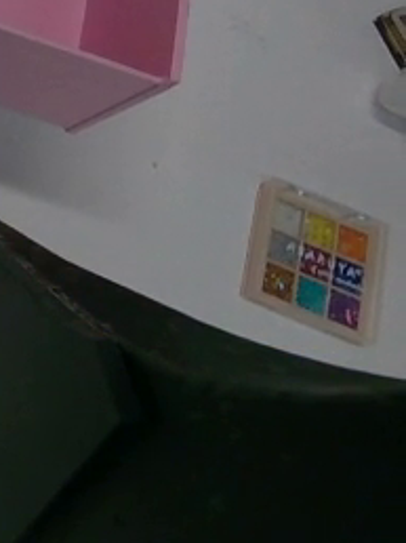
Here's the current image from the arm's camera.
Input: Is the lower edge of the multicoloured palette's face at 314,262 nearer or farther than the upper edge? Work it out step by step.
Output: Normal (right, down, forward): [0.58, -0.15, -0.80]
Result: Nearer
